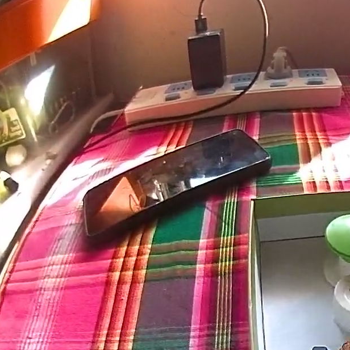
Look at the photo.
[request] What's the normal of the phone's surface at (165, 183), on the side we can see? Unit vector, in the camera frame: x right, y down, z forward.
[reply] (-0.25, -0.82, -0.51)
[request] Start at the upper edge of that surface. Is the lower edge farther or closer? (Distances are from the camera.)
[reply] Closer.
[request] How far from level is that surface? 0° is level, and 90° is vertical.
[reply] 0 degrees.
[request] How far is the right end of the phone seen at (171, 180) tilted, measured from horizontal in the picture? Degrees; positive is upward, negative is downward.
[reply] 23
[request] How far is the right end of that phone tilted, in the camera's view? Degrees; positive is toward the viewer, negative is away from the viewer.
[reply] -5
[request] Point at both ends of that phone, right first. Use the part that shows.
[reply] (267, 145) and (81, 224)
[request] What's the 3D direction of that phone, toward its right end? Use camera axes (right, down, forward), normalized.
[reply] (0.94, -0.34, 0.09)
